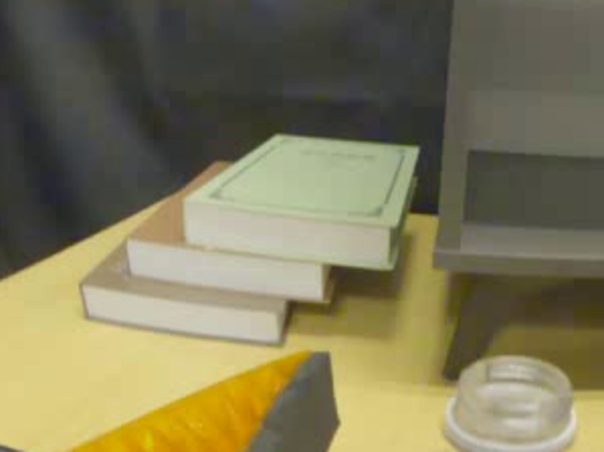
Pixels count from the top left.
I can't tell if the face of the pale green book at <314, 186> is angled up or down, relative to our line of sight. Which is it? Up
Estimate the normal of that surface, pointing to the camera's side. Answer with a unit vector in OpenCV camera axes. [0.02, -0.92, -0.40]
